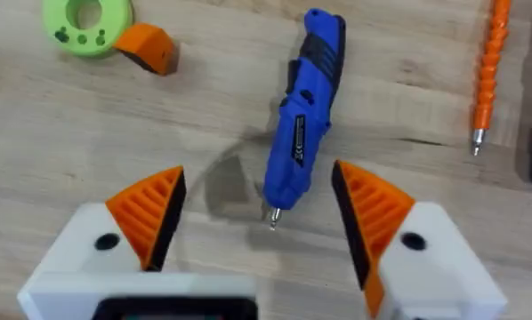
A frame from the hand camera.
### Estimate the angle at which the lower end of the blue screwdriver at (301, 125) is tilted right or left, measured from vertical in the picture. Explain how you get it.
Ends: lower (273, 229); upper (331, 11)
Result: Left by 15°

